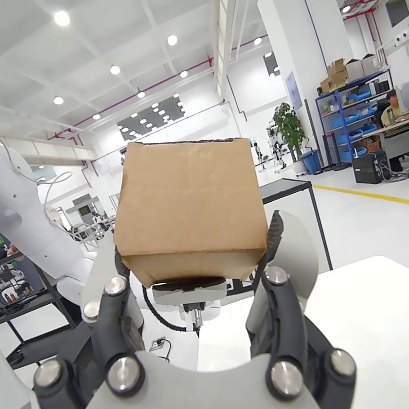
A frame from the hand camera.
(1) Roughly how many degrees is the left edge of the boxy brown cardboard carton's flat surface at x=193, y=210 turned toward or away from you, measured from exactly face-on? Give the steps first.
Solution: Normal (right, down, forward): [0.00, -0.49, -0.87]
Result: Away by 3 degrees.
